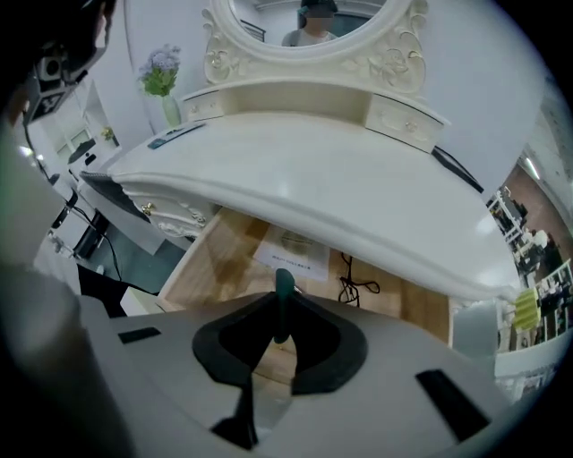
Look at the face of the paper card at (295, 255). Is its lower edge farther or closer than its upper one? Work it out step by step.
Normal (right, down, forward): (-0.05, -0.51, -0.86)
Result: closer
